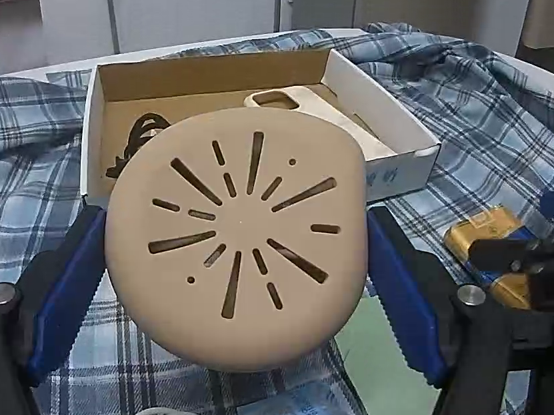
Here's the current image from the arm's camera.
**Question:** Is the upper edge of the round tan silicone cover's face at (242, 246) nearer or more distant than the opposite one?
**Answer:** more distant

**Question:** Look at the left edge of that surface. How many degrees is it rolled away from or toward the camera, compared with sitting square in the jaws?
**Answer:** 1 degree away from the camera

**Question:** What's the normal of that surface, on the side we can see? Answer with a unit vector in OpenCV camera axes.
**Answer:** x=0.08, y=-0.40, z=-0.91

